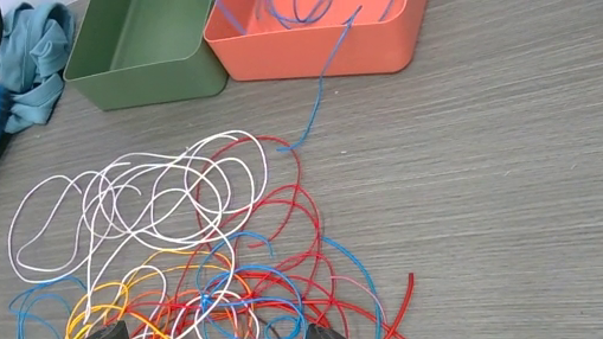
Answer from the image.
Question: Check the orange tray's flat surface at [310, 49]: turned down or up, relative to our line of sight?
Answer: down

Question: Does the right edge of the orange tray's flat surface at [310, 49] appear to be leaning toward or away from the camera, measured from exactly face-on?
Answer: toward

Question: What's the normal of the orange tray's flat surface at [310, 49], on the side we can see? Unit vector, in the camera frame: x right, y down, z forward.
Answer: x=-0.23, y=0.88, z=-0.42

